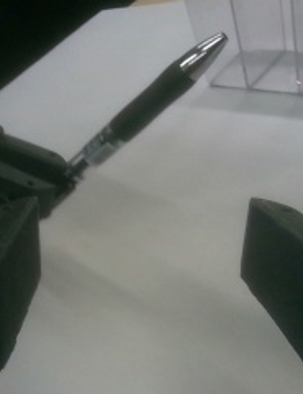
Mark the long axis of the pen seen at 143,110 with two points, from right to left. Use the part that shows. 226,36 and 68,175
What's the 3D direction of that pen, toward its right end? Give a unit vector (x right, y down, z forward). x=0.73, y=-0.50, z=-0.47
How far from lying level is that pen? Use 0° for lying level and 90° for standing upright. 25 deg
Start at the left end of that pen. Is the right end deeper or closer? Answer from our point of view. closer
